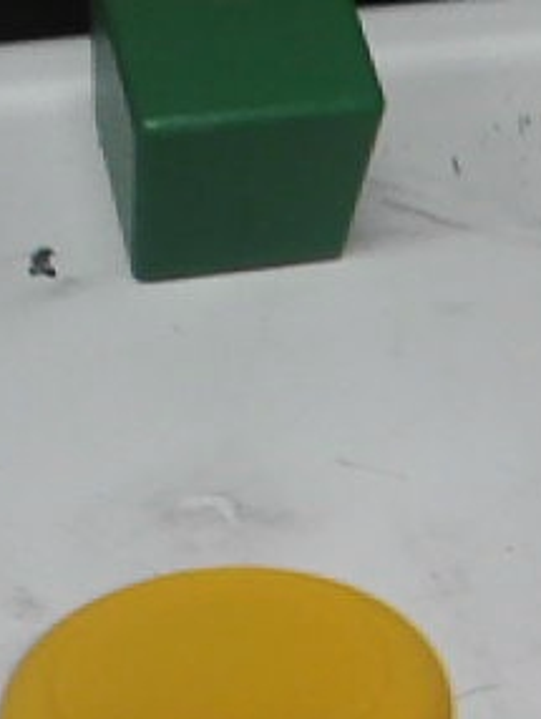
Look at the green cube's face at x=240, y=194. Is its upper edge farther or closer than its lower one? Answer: closer
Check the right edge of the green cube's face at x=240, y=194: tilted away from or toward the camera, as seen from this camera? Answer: away from the camera
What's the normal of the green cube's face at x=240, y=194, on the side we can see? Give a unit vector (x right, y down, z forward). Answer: (0.20, 0.85, -0.49)
